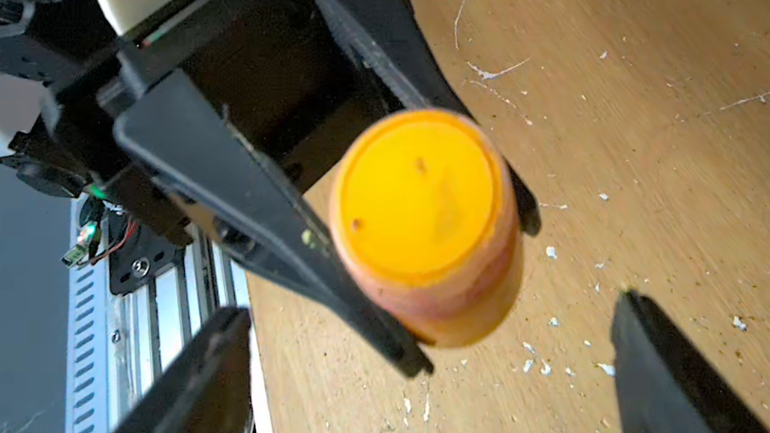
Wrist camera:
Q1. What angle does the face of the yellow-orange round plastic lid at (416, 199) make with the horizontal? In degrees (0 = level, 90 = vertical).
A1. 8°

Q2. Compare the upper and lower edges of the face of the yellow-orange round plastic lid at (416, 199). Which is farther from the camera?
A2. The upper edge

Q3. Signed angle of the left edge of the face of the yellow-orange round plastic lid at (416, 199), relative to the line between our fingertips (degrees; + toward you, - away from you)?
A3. -15

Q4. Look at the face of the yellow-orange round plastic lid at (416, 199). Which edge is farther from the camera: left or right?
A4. The left edge

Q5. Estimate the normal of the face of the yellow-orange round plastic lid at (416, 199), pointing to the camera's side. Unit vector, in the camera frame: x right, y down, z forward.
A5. x=-0.30, y=-0.20, z=-0.93

